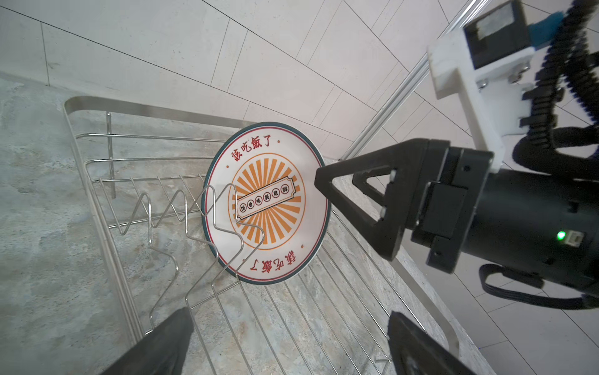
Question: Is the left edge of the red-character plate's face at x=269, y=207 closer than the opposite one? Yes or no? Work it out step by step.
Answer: Normal (right, down, forward): (-0.37, -0.16, -0.91)
Result: no

